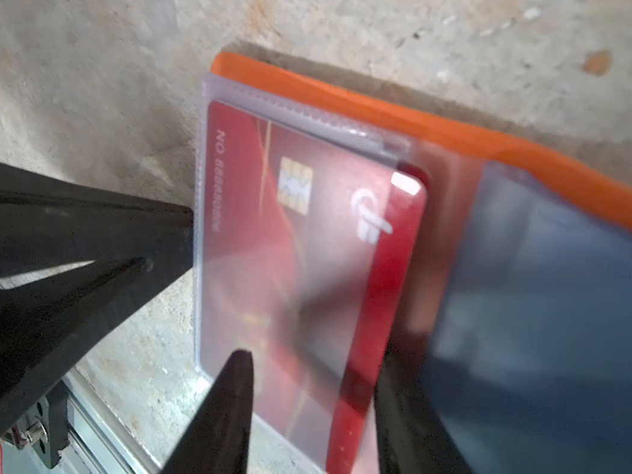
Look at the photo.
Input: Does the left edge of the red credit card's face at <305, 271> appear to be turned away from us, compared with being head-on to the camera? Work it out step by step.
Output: Normal (right, down, forward): [-0.51, 0.42, -0.75]
Result: yes
